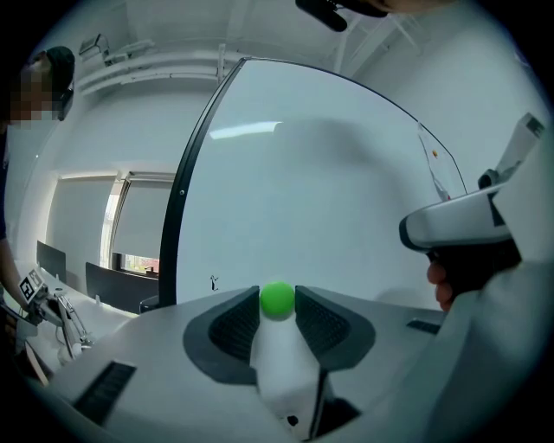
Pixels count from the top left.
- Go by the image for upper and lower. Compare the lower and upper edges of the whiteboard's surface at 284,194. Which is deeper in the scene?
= upper
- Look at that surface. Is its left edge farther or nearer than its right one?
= nearer
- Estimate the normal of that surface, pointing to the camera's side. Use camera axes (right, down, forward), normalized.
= (0.12, -0.21, -0.97)
